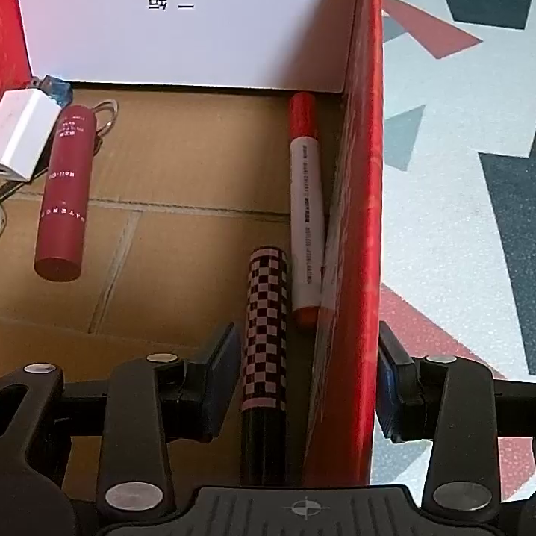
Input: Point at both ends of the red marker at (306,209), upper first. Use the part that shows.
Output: (301,92) and (310,327)
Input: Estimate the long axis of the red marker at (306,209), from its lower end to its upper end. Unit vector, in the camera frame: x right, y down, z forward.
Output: [0.02, -0.80, 0.59]
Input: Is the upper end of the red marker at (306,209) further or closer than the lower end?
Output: further
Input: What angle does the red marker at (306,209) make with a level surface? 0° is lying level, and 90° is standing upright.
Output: 1 deg
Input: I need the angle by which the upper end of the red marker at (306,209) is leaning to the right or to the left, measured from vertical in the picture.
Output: 2 deg left
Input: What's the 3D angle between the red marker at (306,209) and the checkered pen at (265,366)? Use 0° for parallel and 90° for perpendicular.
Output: 3 deg
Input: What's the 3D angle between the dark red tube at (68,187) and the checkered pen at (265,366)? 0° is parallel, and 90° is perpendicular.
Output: 10 deg
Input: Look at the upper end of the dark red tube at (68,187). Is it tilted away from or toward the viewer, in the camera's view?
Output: away
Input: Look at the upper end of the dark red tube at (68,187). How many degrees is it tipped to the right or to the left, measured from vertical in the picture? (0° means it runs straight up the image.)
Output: 10 deg right
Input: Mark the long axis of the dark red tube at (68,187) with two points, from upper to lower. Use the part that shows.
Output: (87,94) and (53,282)
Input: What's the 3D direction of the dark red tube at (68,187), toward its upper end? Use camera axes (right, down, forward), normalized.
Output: [-0.09, -0.84, 0.54]
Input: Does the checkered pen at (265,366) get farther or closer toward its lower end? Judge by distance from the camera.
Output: closer
